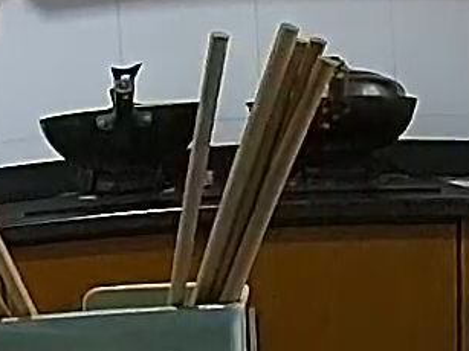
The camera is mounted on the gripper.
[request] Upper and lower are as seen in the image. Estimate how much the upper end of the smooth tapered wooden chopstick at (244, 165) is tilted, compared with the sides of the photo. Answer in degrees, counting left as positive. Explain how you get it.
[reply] Ends: upper (291, 24); lower (199, 307)
Result: -18
